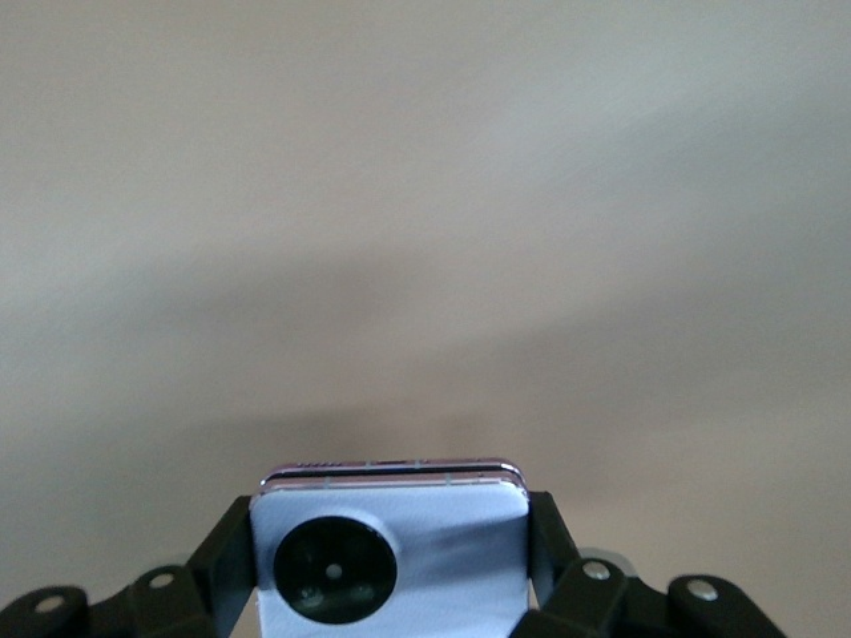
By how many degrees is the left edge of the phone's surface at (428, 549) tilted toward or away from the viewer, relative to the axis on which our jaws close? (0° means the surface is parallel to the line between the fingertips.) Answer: 0 degrees.
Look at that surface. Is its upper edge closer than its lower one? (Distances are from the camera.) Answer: Yes.
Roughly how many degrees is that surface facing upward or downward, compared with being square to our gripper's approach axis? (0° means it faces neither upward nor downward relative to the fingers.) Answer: 1 degree up.
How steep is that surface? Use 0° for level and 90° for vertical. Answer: 5 degrees.
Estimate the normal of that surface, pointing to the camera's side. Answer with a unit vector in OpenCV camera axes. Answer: [0.01, 0.10, -0.99]
